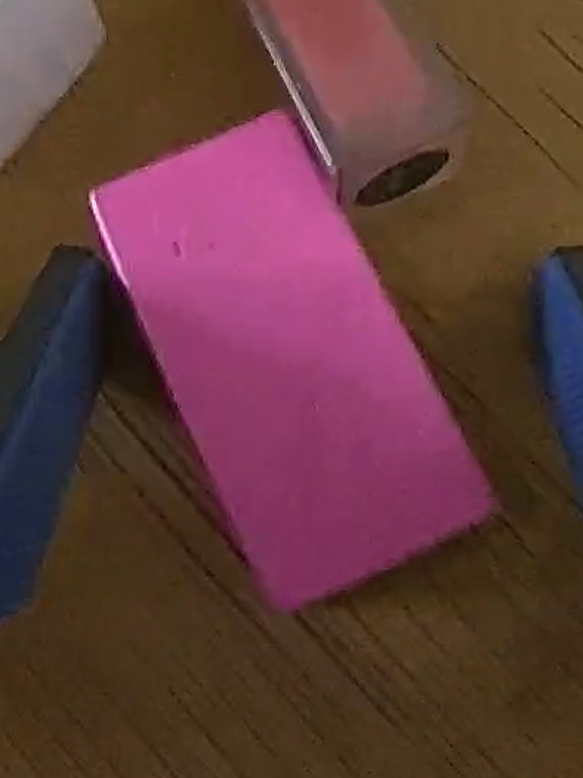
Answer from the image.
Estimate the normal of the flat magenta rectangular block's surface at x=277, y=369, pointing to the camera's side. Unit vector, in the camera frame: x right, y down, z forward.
(-0.02, -0.14, -0.99)
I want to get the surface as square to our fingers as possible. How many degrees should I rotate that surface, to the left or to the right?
turn it left by 1°
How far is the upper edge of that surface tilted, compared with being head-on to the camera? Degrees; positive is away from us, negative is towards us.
9
